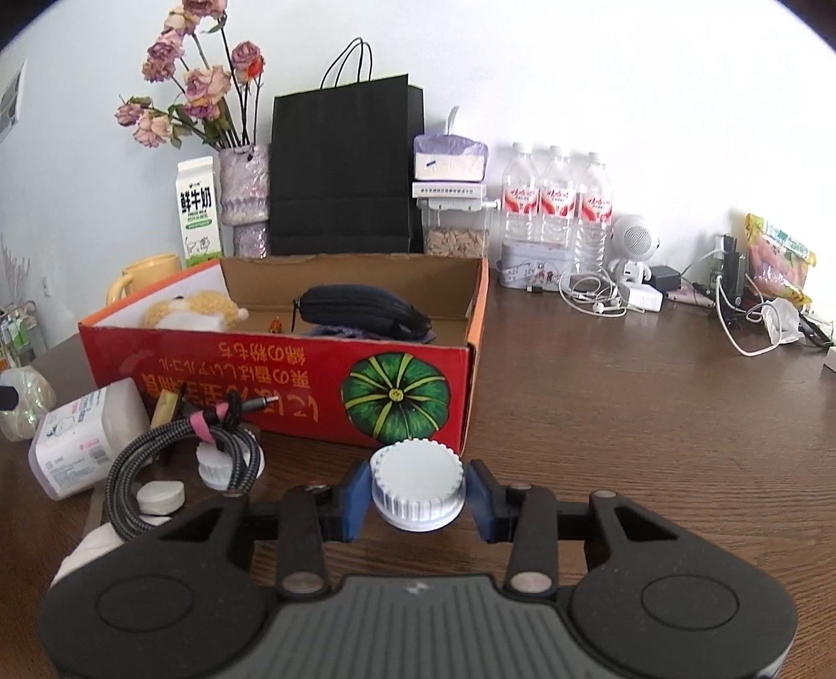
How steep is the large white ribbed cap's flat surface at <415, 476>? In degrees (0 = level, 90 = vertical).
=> 3 degrees.
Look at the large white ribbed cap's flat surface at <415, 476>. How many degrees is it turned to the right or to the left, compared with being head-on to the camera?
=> Left by 1 degree.
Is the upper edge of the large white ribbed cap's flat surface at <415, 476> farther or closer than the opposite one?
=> Farther.
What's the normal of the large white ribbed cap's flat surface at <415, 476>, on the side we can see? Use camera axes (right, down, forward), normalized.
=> [-0.01, -0.90, -0.44]
